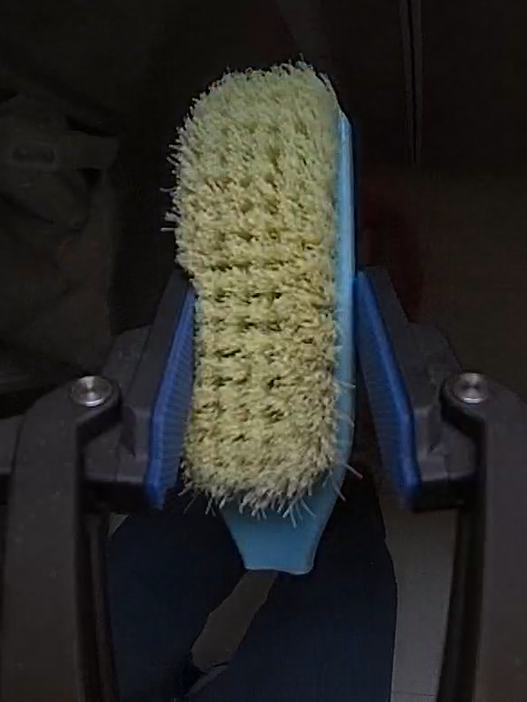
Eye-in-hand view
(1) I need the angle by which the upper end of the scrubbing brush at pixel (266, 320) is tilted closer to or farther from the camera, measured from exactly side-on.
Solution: Closer to the camera by 2°
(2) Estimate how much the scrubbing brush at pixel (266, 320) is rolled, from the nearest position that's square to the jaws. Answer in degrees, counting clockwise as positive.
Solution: -2
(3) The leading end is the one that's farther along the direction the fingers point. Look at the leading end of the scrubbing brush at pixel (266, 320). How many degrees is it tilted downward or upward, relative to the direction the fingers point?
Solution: Upward by 58°
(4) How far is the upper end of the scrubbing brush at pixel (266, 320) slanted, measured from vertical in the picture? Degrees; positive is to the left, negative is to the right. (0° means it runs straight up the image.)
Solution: 1
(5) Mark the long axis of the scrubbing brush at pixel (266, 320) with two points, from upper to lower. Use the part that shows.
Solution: (261, 66) and (274, 571)
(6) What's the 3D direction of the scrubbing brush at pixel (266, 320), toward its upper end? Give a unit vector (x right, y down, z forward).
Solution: (-0.02, -1.00, -0.08)
